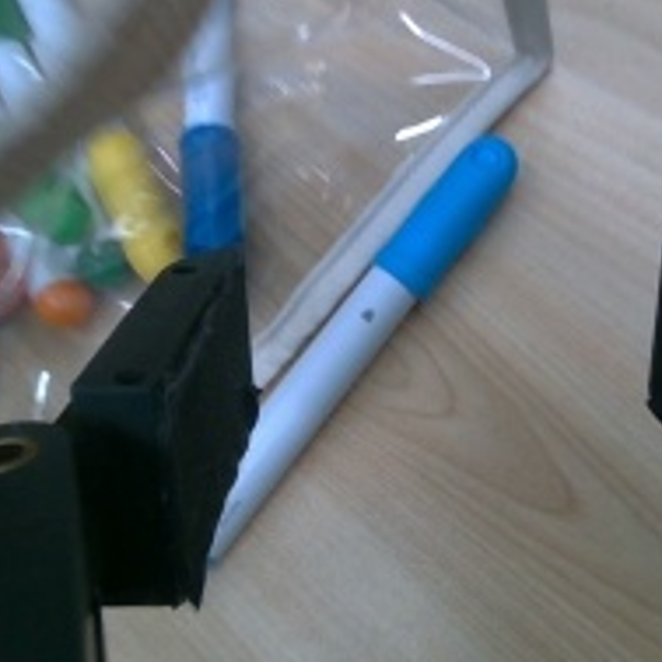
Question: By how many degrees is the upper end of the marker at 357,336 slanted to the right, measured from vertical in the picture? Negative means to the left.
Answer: 37

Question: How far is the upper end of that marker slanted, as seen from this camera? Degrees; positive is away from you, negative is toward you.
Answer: 2

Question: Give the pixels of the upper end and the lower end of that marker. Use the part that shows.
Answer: 504,141 and 199,546

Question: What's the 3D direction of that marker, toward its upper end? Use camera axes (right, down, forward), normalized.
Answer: [0.61, -0.80, 0.02]

